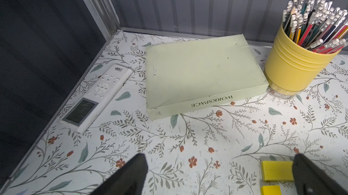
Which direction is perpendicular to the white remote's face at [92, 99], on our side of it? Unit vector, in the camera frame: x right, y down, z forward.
x=-0.11, y=-0.51, z=-0.85
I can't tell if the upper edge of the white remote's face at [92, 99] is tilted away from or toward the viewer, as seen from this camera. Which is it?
away
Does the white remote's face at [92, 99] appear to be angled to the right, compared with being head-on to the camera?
no
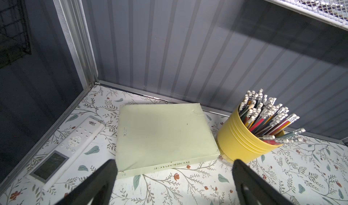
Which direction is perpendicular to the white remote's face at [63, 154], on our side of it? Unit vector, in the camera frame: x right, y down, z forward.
x=0.25, y=-0.64, z=-0.72
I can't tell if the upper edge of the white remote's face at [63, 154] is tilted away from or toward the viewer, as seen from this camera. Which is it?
away
